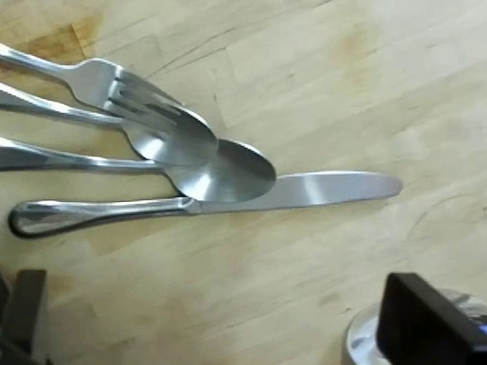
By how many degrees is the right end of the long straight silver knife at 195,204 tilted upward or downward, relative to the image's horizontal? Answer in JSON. {"direction": "up", "degrees": 6}
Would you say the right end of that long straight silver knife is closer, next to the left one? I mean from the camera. no
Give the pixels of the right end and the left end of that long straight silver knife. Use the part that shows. 402,183 and 8,224
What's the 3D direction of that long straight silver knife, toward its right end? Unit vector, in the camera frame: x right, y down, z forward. x=0.96, y=-0.09, z=0.27
